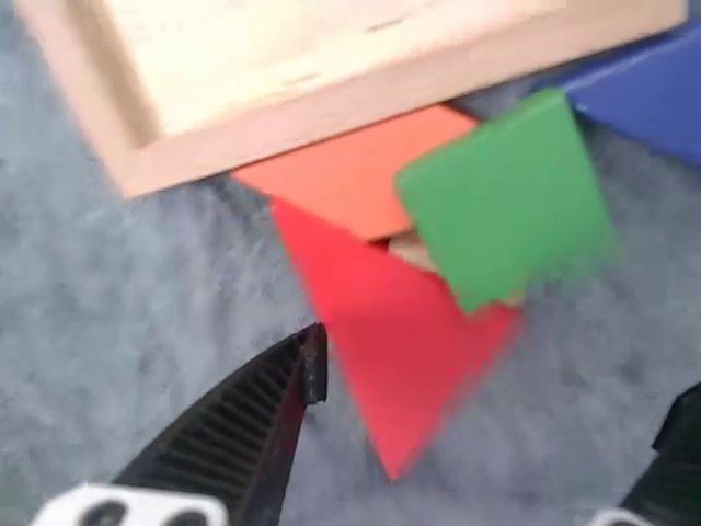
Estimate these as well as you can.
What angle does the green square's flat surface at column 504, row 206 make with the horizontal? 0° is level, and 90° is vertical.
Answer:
1 degree.
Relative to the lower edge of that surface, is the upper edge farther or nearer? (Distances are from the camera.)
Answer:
Nearer.
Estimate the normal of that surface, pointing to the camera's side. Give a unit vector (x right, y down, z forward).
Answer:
[-0.05, 0.43, -0.90]
